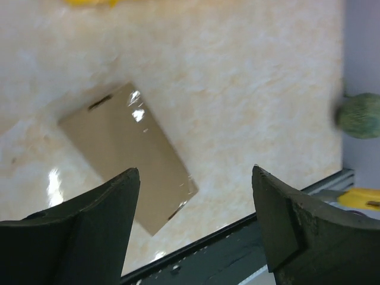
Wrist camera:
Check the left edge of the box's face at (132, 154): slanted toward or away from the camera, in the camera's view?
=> Toward
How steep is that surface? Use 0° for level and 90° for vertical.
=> 0 degrees
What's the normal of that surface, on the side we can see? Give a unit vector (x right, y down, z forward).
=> (0.54, 0.09, -0.84)
